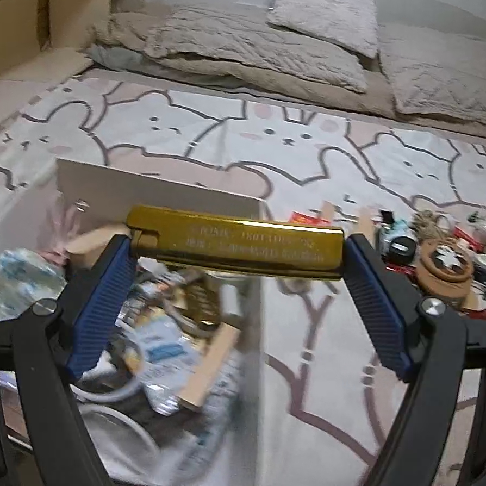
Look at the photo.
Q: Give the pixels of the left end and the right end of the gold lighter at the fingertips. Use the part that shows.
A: <125, 227> and <343, 258>
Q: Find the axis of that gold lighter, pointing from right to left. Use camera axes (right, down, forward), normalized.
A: [-0.99, -0.14, -0.01]
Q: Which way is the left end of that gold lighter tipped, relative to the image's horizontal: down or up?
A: Up
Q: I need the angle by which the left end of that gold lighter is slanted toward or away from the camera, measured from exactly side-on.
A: 1° away from the camera
